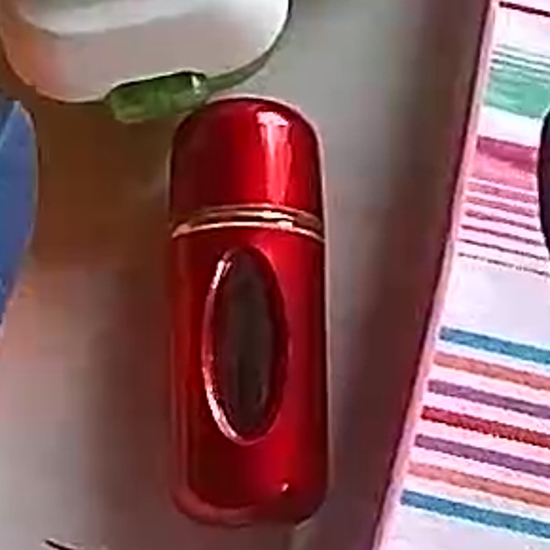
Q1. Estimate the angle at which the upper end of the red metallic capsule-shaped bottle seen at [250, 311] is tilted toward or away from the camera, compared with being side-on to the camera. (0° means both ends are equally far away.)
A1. away by 14°

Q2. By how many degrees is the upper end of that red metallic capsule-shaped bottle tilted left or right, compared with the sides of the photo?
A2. 0°

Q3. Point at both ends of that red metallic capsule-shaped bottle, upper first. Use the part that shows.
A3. [249, 97] and [252, 522]

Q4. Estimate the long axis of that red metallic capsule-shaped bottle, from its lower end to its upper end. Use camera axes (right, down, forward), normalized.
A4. (-0.01, -0.96, 0.27)

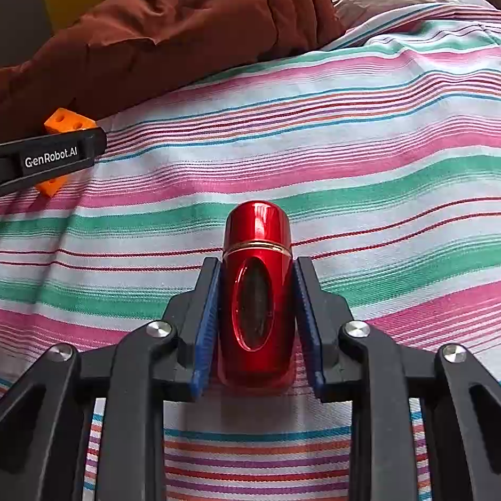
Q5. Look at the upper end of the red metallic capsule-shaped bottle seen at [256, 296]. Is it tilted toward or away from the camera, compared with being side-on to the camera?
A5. away

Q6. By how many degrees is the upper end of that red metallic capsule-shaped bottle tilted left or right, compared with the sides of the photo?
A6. right by 1°

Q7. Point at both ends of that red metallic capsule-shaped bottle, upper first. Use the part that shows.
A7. [258, 201] and [254, 390]

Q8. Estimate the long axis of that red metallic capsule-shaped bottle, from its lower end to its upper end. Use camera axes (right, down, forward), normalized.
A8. (0.03, -0.94, 0.33)

